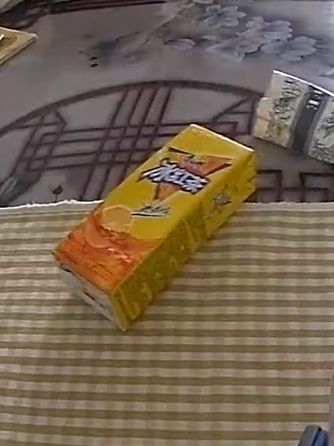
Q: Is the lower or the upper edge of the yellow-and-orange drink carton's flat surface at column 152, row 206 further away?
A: Upper.
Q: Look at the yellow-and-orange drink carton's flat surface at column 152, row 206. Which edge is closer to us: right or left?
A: Right.
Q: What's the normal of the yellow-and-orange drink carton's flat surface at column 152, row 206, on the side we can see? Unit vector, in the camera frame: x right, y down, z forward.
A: [-0.20, -0.67, -0.72]
